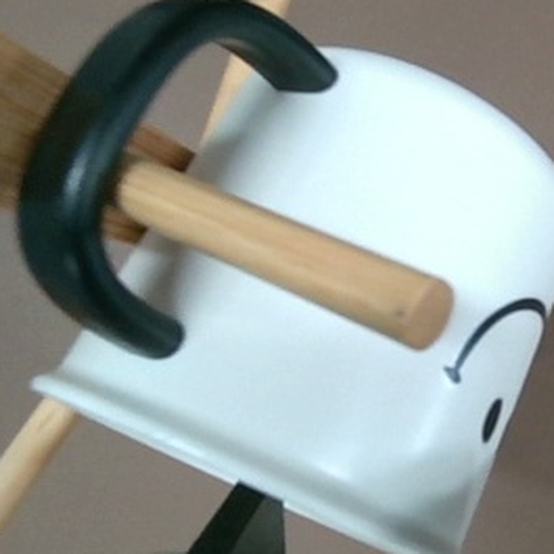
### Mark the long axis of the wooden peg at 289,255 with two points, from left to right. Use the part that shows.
119,181 and 447,324

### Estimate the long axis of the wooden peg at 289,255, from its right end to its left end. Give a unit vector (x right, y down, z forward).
x=-0.70, y=-0.33, z=0.64

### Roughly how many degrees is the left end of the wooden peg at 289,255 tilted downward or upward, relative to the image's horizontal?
up by 24°

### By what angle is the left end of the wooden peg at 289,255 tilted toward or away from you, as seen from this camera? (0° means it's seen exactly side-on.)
away by 41°

